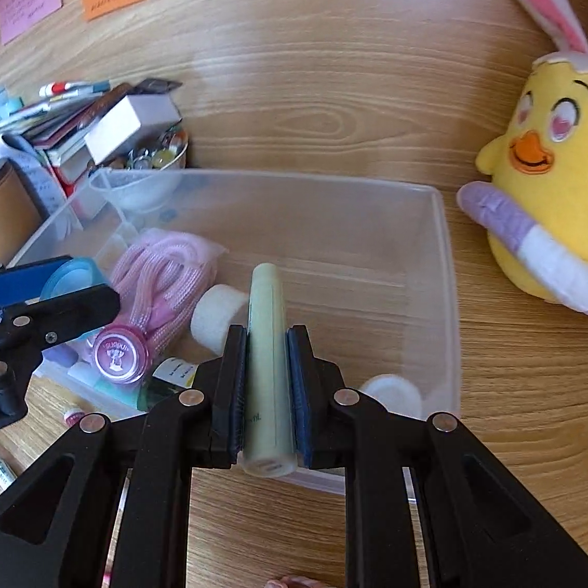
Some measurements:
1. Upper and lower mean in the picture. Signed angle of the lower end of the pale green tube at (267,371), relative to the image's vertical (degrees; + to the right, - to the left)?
1
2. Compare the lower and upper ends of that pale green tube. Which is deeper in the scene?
upper
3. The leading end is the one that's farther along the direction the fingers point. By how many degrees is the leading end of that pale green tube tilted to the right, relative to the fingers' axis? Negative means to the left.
0
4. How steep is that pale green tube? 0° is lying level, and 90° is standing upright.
16°
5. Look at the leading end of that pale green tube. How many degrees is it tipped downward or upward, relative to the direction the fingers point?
up by 15°
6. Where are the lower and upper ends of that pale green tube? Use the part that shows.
(269,477) and (265,263)
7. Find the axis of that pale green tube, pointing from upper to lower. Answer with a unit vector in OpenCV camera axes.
(0.09, 0.59, -0.81)
